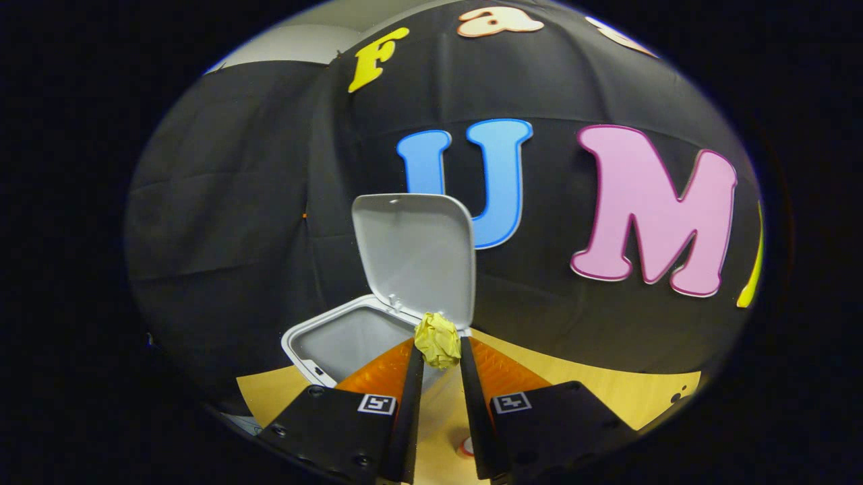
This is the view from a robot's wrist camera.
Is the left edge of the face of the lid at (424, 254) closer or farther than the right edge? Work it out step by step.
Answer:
Normal (right, down, forward): (-0.58, 0.30, -0.75)
Result: Farther
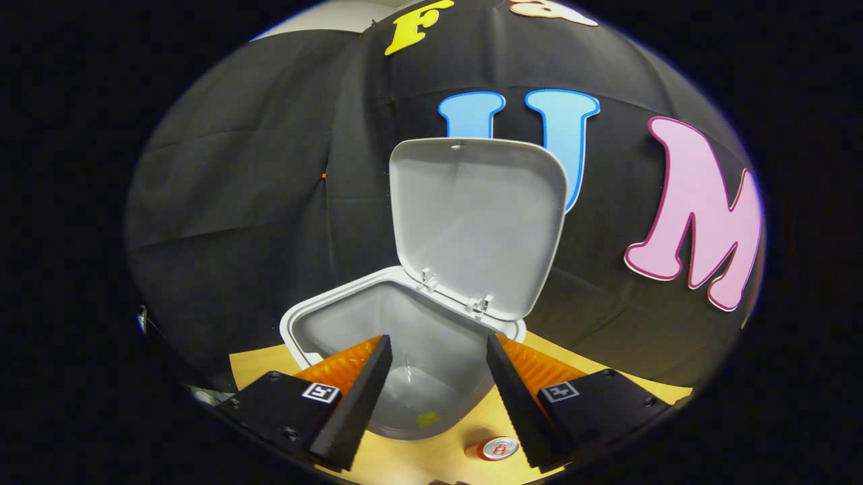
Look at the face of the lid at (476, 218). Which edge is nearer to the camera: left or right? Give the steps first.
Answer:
Normal (right, down, forward): (-0.67, 0.33, -0.67)
Result: The right edge
